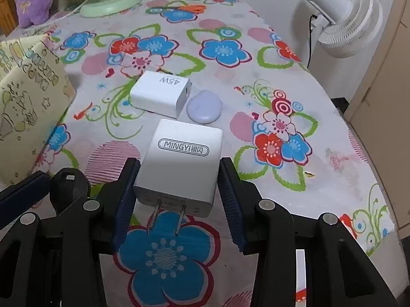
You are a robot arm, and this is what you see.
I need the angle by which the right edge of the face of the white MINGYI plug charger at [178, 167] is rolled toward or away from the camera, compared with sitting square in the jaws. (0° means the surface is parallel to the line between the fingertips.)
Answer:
0°.
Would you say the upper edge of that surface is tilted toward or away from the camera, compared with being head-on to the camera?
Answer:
Away from the camera.
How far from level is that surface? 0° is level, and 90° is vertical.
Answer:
3°.
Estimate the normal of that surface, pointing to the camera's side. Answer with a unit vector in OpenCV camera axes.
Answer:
(0.09, -0.52, -0.85)
